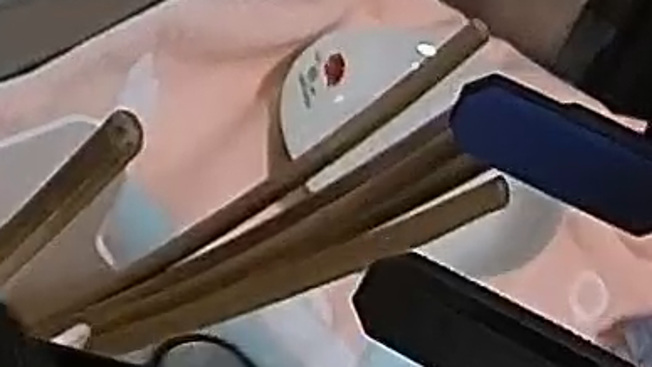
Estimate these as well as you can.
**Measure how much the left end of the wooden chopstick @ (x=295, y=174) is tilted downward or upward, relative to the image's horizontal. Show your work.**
Ends: left (x=89, y=300); right (x=486, y=30)
Result: Downward by 34°

